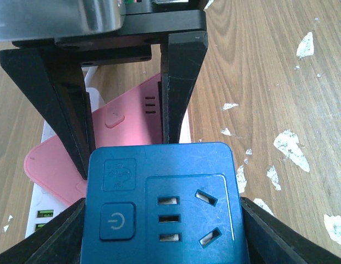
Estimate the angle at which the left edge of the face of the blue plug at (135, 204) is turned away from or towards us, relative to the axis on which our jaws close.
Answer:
0 deg
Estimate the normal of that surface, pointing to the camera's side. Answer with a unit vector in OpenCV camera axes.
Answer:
(0.01, -0.40, -0.92)
